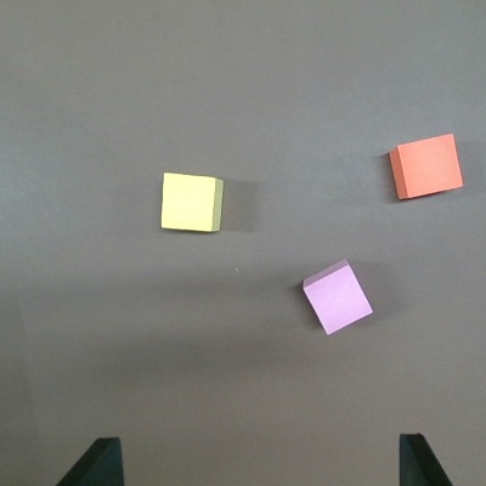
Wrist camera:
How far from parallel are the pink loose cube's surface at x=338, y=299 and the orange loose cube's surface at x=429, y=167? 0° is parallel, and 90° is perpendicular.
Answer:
1 deg
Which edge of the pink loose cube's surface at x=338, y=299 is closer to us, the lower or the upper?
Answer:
the upper edge
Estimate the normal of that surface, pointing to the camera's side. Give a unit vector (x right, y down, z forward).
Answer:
x=-0.14, y=0.07, z=-0.99
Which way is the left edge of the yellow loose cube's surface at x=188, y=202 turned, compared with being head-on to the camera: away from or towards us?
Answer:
away from us
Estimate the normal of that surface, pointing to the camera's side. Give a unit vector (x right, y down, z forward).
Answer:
x=-0.15, y=0.08, z=-0.98
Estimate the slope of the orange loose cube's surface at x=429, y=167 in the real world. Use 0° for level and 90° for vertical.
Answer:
0 deg
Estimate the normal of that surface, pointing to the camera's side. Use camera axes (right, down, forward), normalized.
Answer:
x=-0.15, y=0.07, z=-0.99
